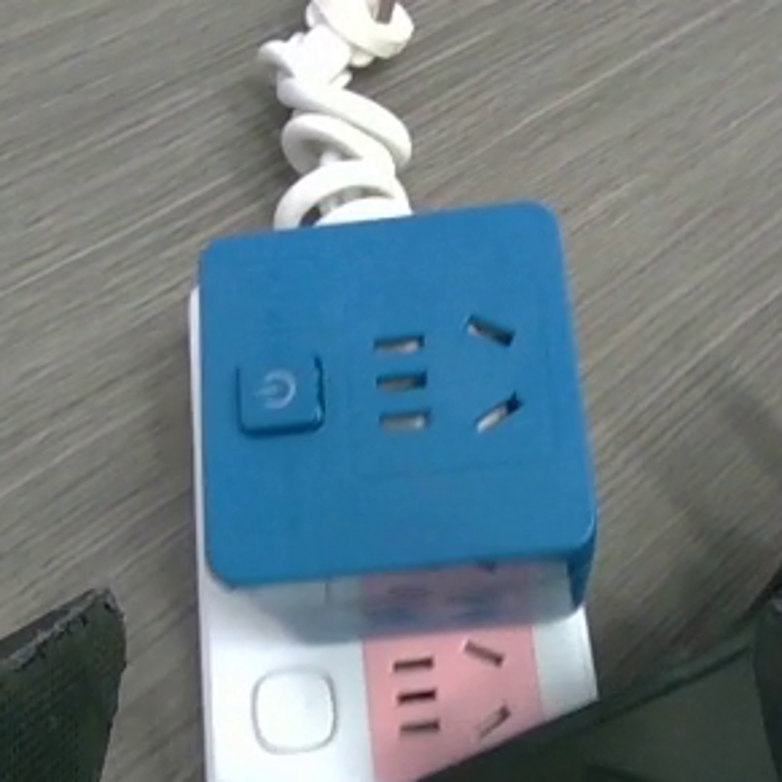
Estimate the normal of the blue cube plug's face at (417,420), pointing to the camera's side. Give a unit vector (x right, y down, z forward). x=-0.04, y=-0.42, z=-0.91
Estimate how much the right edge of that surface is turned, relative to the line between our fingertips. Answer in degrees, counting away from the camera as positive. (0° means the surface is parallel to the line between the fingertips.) 1
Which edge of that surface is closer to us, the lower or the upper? Lower
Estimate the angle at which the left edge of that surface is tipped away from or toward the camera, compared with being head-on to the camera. 1° away
